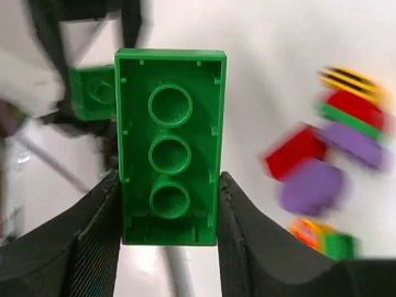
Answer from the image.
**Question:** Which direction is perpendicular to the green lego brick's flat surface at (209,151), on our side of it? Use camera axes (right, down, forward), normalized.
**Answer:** [0.08, 0.36, -0.93]

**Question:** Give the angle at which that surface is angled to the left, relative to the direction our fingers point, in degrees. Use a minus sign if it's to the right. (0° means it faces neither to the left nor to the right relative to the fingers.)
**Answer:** -4

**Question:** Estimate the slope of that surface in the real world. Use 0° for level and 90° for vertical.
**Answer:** 64 degrees

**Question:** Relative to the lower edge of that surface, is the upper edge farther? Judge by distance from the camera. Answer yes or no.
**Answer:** No

